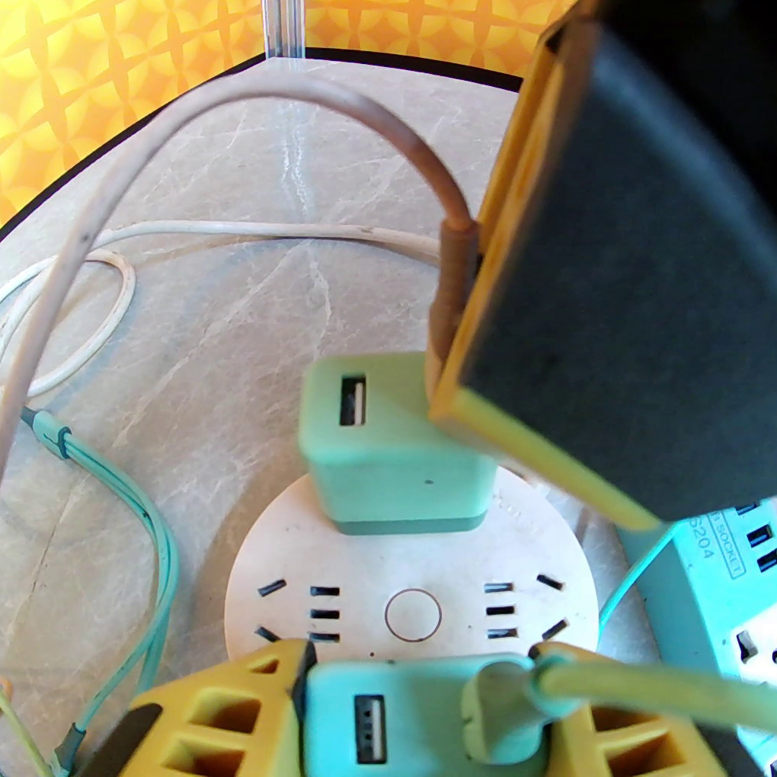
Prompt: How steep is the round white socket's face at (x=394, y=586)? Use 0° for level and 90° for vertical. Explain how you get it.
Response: Normal (right, down, forward): x=-0.02, y=-0.53, z=-0.85
Up: x=0.01, y=-0.59, z=-0.81
Result: 5°

